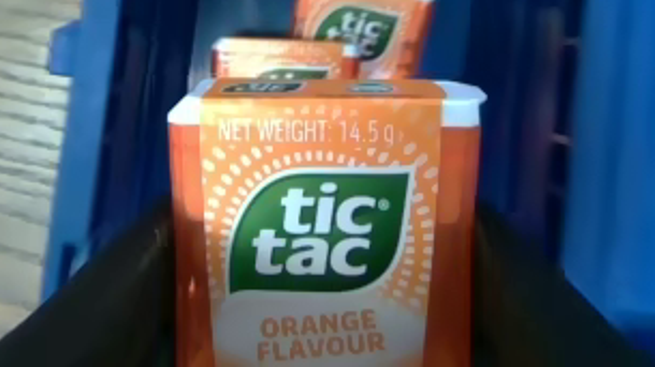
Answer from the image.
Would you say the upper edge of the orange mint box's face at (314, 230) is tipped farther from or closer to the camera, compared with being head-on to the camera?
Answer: Closer
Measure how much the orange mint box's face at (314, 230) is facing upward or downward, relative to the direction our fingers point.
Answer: Up by 20°
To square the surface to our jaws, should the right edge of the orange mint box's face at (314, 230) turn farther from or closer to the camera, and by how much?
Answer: Turn it closer to the camera by 3°
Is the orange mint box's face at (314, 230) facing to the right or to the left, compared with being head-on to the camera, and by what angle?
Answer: Left by 1°
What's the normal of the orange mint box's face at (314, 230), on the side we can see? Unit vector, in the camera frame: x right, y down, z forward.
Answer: x=0.01, y=0.38, z=-0.92
